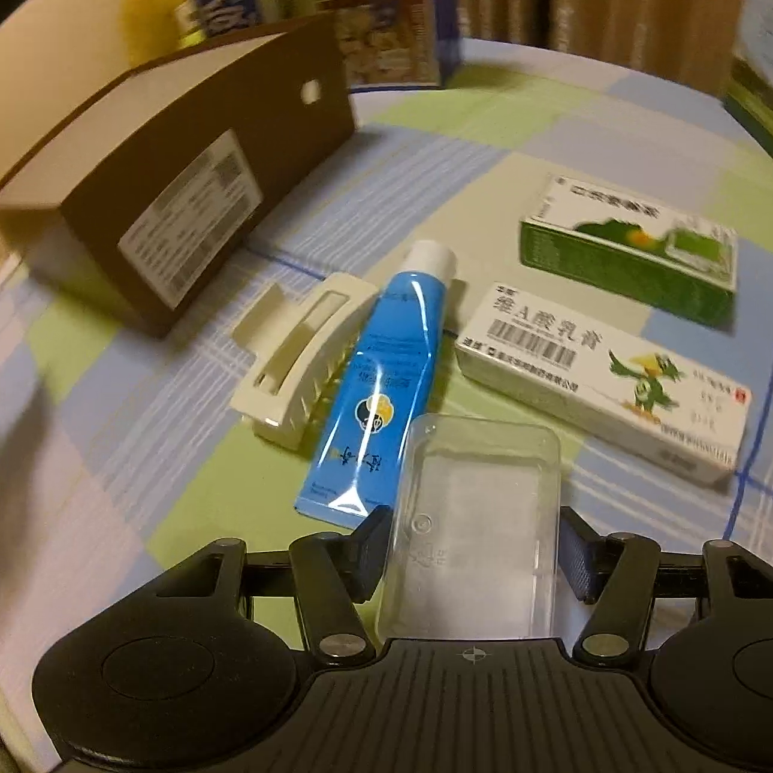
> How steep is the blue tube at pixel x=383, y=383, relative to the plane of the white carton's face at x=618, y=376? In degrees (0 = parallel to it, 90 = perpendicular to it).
5°
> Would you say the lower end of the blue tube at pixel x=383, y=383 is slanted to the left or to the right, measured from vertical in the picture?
to the left
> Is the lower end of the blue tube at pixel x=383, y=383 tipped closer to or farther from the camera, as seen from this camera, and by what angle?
closer to the camera by 17°
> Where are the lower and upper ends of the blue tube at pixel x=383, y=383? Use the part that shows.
x=337, y=526 and x=435, y=242
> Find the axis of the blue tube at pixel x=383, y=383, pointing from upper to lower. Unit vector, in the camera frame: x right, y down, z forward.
[-0.31, 0.91, -0.26]
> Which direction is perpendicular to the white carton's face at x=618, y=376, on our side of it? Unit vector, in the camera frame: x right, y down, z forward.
[-0.27, -0.43, -0.86]
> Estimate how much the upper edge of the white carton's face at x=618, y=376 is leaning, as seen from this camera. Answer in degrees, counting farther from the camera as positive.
27
